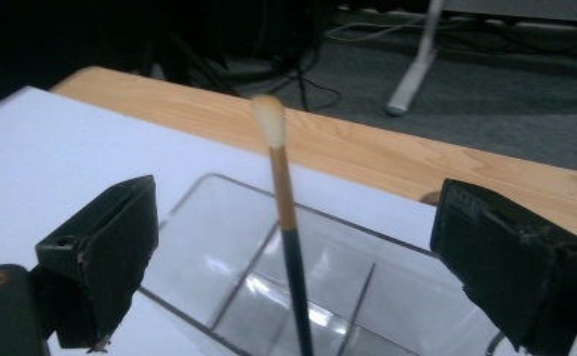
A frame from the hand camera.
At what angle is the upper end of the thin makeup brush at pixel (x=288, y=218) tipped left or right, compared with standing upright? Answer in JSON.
{"direction": "left", "degrees": 2}

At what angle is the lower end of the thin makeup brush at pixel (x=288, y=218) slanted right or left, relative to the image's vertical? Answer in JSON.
{"direction": "right", "degrees": 8}

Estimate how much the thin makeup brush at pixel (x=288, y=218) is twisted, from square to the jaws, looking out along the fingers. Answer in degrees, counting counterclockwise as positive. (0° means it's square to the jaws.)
9

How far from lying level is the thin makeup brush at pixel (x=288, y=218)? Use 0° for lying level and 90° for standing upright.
57°

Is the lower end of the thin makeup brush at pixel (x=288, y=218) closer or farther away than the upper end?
Farther away

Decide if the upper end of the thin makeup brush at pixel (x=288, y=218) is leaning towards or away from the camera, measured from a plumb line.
Away

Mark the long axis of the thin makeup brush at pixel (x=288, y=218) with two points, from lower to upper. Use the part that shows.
(x=308, y=355) and (x=270, y=93)

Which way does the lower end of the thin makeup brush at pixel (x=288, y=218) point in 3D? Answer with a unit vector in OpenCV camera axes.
x=0.13, y=0.95, z=0.27

